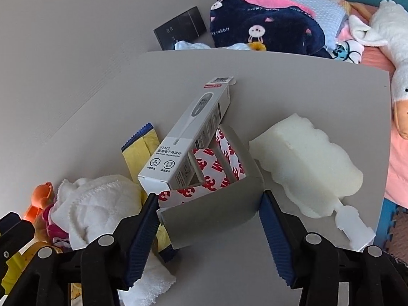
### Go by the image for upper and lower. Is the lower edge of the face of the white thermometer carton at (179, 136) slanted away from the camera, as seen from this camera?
No.

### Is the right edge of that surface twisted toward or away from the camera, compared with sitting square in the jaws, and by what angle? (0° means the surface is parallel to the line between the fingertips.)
Toward the camera by 11 degrees.

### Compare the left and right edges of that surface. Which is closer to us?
The right edge.

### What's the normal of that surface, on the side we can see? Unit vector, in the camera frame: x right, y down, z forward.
[-0.20, -0.73, -0.66]

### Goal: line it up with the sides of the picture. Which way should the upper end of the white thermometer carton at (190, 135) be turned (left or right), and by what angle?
Turn it left by 32 degrees.

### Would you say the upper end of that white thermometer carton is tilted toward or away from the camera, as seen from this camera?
Away from the camera.

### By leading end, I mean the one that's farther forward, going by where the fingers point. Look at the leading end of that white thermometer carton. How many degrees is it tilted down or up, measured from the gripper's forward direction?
Up by 29 degrees.

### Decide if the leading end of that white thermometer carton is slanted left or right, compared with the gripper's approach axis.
Right.

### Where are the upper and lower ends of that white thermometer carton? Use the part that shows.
(229, 74) and (152, 196)

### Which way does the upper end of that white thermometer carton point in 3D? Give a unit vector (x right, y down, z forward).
[0.35, -0.68, 0.64]

